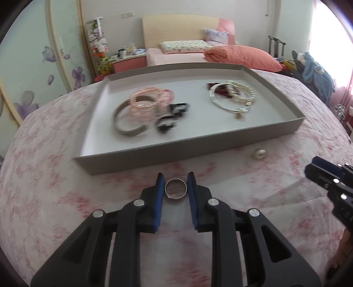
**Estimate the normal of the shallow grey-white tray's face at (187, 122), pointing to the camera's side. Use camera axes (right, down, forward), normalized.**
x=-0.01, y=-0.61, z=-0.79

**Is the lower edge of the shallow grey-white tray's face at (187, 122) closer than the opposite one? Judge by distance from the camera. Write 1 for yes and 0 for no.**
1

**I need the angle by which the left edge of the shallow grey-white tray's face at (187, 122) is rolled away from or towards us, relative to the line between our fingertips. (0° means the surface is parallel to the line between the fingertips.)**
2° away from us.

